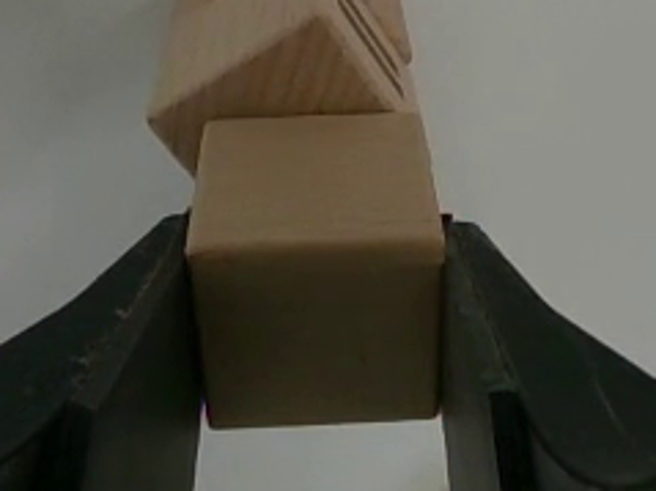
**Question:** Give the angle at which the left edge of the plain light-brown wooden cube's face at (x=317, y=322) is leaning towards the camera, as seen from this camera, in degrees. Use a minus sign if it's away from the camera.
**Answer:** -1

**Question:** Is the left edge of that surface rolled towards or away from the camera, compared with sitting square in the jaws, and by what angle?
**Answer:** Towards by 1°.

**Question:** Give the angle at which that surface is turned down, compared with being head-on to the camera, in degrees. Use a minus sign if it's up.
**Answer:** 41

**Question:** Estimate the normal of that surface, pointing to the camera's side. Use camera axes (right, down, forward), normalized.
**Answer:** [-0.01, 0.61, -0.79]

